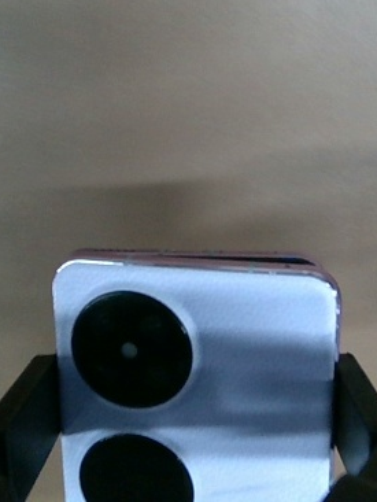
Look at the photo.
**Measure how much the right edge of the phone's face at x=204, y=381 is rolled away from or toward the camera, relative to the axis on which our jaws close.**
toward the camera by 6 degrees

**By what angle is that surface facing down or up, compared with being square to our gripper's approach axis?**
down by 3 degrees

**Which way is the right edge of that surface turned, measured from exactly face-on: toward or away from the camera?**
toward the camera

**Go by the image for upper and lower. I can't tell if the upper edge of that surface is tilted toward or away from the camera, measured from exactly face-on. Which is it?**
toward the camera

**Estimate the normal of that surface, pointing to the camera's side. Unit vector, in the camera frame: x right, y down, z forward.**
(-0.17, 0.31, -0.94)

